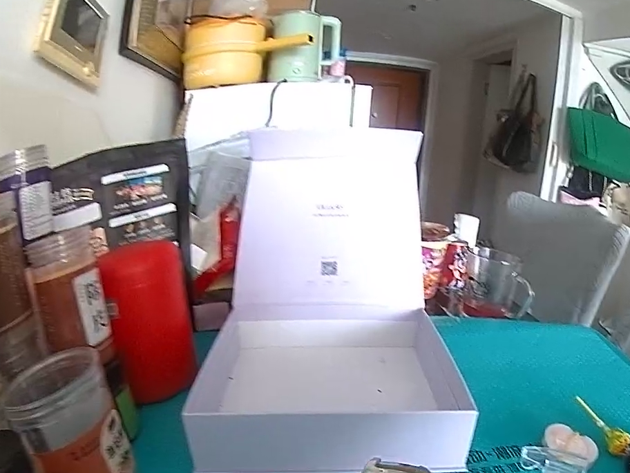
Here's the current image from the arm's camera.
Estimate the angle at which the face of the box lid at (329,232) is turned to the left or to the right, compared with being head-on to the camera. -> 0°
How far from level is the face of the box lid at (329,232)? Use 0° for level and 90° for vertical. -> 48°
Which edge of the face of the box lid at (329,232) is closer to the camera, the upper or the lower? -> the lower edge
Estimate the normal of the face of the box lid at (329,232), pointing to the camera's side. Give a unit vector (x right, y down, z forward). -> [-0.02, -0.51, -0.86]
